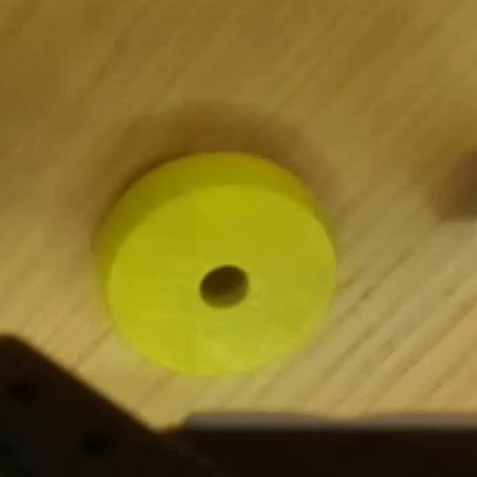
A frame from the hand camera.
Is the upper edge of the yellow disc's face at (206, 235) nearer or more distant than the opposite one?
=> Nearer.
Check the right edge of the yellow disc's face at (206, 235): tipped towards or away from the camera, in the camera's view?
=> Away.
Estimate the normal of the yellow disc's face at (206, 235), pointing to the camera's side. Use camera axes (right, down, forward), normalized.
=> x=0.19, y=0.53, z=-0.83
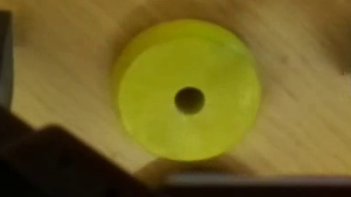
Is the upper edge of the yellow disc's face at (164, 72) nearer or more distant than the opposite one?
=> Nearer.
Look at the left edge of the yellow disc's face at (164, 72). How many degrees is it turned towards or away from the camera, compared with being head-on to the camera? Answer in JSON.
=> {"direction": "towards", "degrees": 7}
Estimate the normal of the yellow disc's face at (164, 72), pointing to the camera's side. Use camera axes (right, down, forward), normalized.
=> x=0.12, y=0.46, z=-0.88
